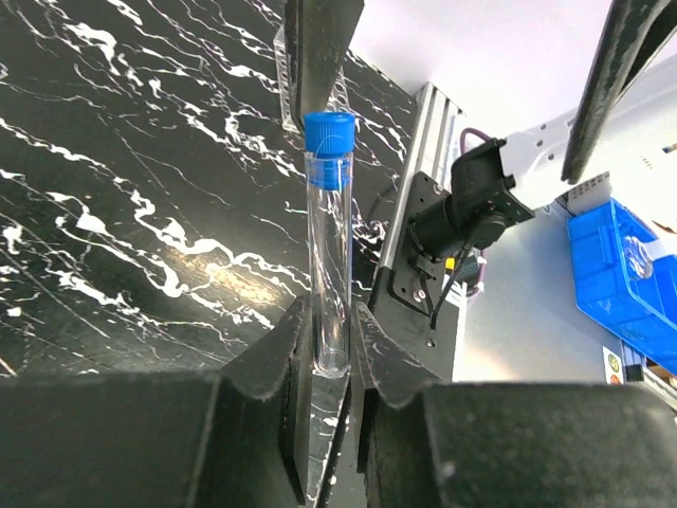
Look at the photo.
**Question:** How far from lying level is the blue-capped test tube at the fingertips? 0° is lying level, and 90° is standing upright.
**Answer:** 43°

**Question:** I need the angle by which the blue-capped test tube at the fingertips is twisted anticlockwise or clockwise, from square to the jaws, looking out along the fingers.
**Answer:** 1° anticlockwise

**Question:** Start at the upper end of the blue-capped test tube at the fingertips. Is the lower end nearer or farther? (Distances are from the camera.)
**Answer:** Farther

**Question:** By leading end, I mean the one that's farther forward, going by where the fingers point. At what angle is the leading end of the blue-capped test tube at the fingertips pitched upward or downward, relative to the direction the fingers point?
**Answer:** 69° up

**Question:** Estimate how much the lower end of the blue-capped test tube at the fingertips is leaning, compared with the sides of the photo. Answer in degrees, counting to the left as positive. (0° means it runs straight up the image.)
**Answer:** -1

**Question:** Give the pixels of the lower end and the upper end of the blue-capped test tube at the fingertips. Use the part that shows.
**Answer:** column 332, row 377 and column 328, row 112

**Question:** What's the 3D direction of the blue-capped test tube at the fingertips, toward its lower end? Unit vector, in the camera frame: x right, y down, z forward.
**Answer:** [0.01, 0.89, 0.46]

